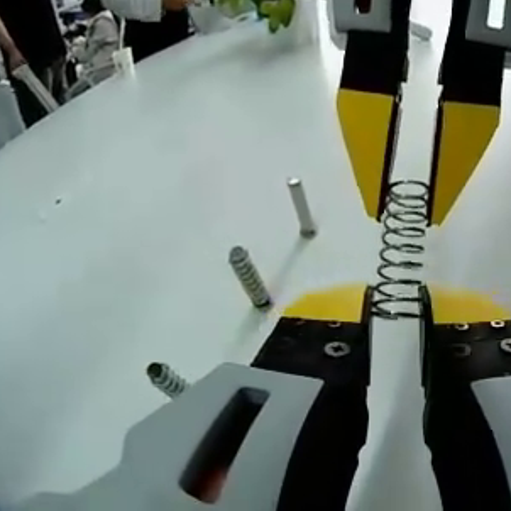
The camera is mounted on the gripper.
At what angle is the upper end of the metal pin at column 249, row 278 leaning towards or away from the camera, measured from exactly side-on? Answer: towards by 46 deg
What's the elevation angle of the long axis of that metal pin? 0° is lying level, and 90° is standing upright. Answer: 89 deg
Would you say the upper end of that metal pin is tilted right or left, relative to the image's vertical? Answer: left
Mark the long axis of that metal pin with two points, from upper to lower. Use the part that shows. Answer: column 233, row 247 and column 266, row 308
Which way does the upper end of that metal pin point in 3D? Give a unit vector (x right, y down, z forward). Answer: (-0.30, -0.67, -0.68)
